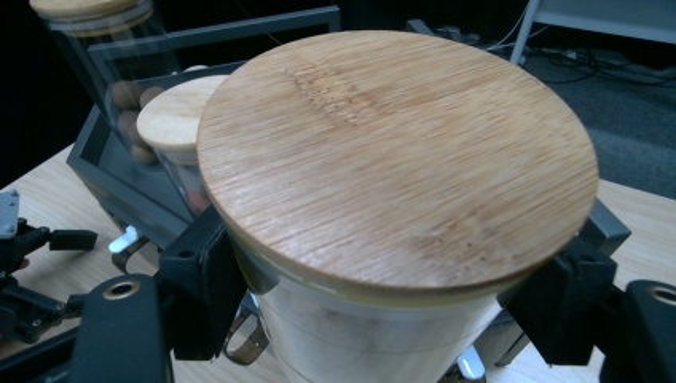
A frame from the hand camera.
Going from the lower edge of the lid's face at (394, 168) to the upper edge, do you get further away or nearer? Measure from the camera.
Further away.
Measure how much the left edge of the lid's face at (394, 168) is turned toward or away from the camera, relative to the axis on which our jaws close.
1° toward.
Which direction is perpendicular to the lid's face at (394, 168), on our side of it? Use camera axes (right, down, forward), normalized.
x=0.02, y=-0.63, z=-0.78
